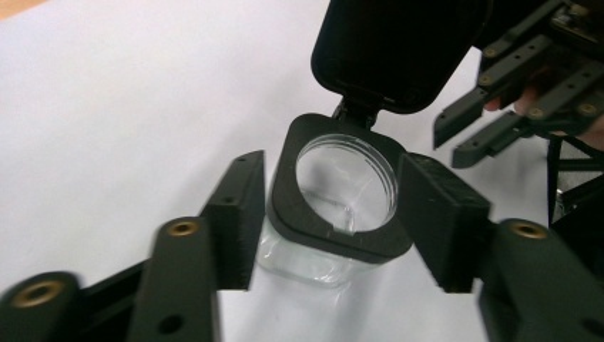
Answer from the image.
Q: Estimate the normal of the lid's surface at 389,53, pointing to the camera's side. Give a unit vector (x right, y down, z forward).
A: x=-0.13, y=0.62, z=-0.77
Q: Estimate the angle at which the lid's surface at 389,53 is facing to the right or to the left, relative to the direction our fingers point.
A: left by 8°
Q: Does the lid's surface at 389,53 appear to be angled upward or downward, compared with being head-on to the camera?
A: down
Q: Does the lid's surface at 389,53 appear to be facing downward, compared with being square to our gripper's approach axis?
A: yes
